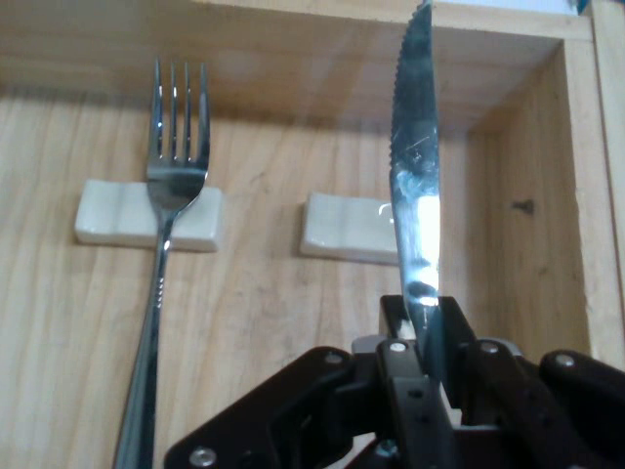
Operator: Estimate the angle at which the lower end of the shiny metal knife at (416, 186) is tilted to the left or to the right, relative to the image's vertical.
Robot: right by 2 degrees
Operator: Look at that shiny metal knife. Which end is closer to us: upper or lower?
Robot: lower
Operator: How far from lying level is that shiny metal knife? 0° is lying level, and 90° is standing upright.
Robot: 13 degrees
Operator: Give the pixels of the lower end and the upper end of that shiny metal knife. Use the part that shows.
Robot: (422, 360) and (411, 2)
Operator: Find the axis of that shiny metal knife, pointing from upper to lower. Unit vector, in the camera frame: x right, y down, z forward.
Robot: [0.01, 0.99, -0.15]
